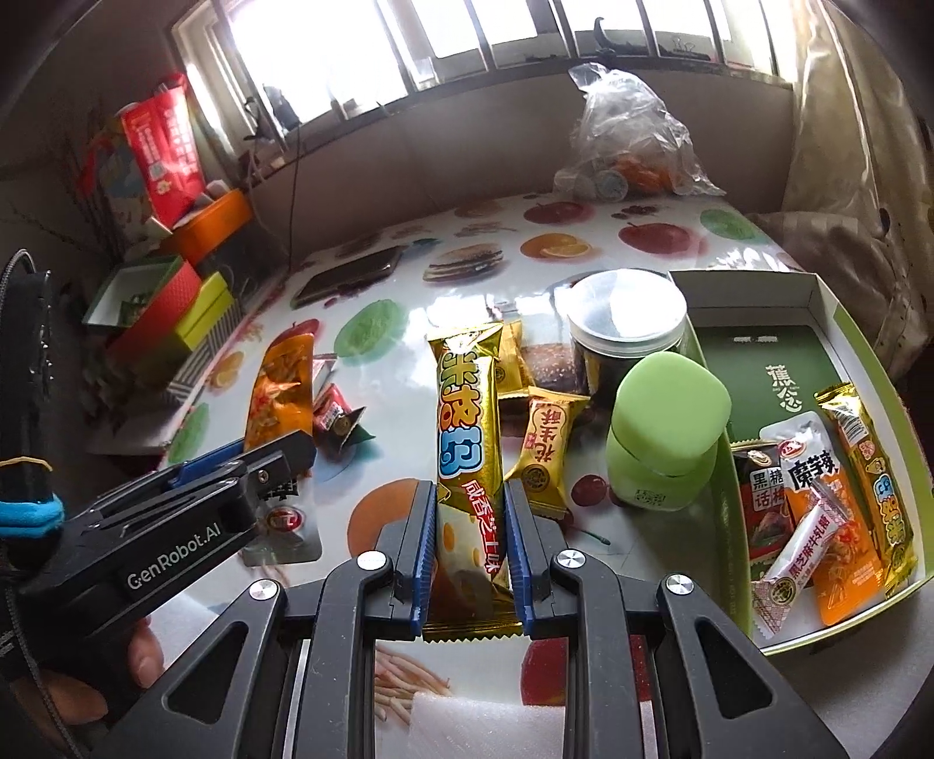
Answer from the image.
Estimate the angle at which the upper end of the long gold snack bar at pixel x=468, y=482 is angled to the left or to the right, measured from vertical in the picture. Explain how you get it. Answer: Ends: upper x=466, y=323; lower x=469, y=640
Result: 1° left.
